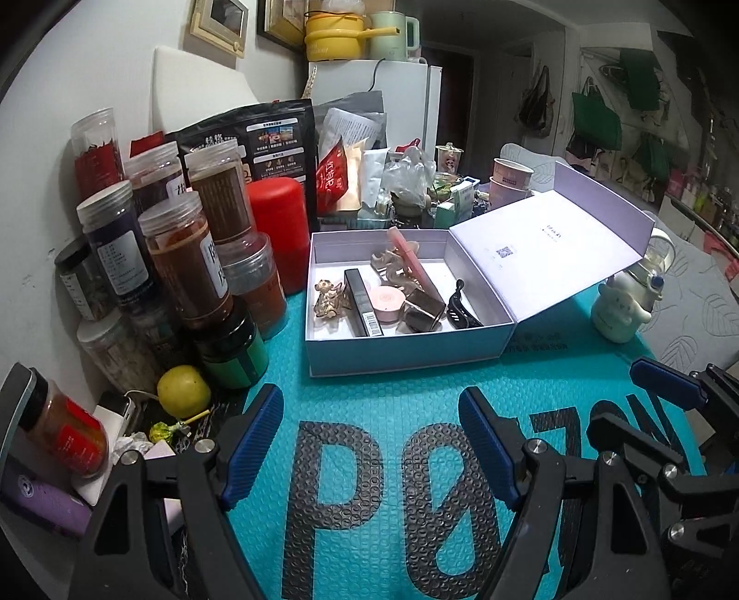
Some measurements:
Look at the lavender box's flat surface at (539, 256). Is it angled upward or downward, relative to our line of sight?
Upward
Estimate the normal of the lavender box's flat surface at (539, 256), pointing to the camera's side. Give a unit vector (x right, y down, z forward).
[-0.40, -0.66, -0.63]
